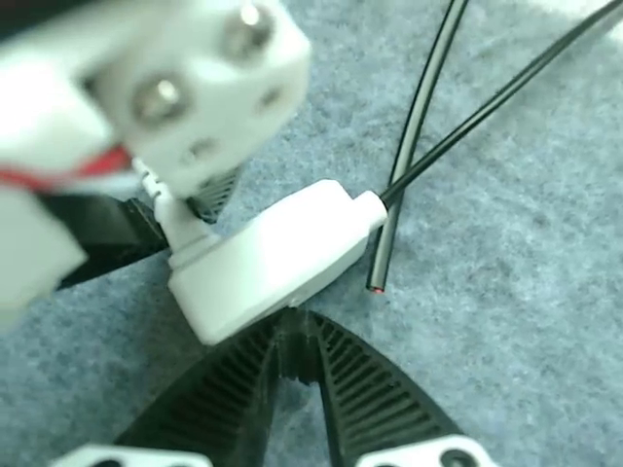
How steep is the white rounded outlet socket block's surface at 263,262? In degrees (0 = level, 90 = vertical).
6°
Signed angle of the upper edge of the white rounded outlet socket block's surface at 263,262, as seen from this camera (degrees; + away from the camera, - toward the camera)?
7
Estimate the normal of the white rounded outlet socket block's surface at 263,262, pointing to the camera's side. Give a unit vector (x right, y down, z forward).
x=0.03, y=-0.18, z=-0.98
